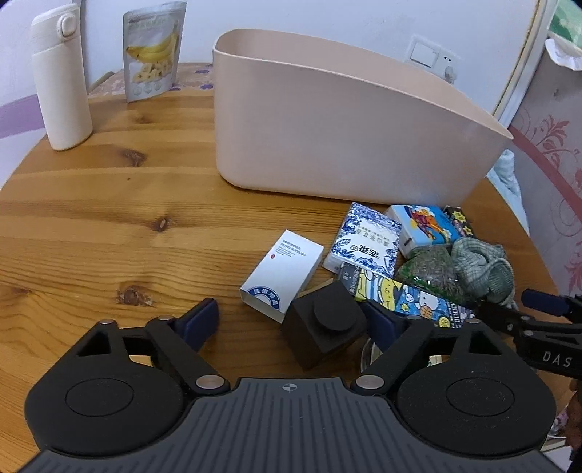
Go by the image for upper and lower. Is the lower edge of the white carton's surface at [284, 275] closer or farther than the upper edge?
closer

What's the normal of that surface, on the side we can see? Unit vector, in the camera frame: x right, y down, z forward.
[0.16, -0.63, -0.76]

